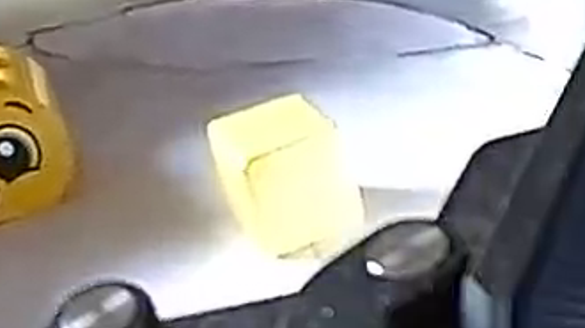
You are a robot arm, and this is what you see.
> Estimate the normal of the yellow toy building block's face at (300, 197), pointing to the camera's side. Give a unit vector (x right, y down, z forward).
x=0.34, y=0.34, z=-0.87
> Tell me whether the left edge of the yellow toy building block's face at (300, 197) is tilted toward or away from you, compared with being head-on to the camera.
Toward me
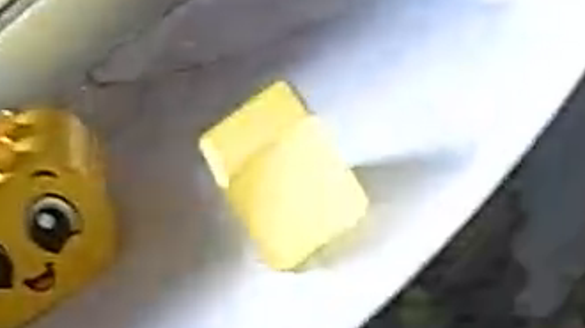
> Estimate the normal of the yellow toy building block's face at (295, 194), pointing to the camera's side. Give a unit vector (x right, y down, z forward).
x=0.22, y=0.38, z=-0.90
